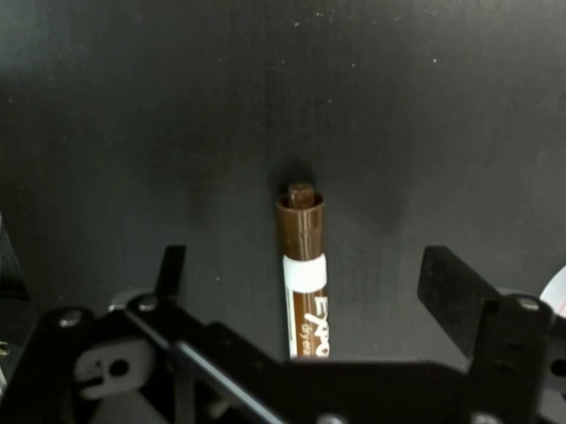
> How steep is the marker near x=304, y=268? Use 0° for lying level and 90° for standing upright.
0 deg
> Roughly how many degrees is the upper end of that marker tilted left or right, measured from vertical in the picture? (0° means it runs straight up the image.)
3 deg left
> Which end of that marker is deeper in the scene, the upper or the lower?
lower
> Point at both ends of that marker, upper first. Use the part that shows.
x=300, y=183 and x=309, y=358
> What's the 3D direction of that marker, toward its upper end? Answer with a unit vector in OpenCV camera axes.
x=-0.07, y=-0.89, z=-0.45
